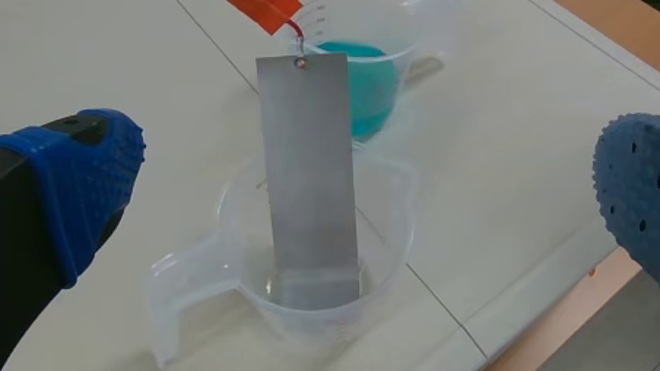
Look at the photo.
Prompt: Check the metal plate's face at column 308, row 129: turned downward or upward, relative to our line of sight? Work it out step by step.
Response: Normal (right, down, forward): (0.09, 0.34, -0.94)
Result: Downward

